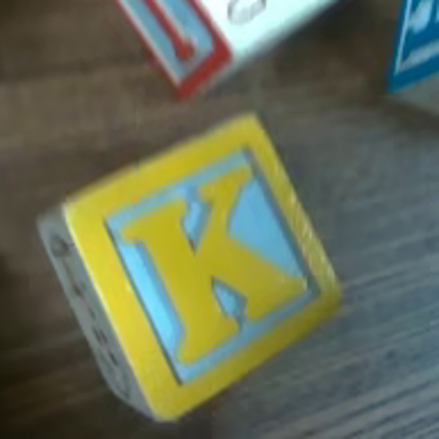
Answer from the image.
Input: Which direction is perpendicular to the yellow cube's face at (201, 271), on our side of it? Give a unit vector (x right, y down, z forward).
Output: (0.30, -0.10, -0.95)
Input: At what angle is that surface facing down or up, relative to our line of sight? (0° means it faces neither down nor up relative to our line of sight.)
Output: up by 2°
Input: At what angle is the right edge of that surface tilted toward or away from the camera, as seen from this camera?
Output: away by 16°
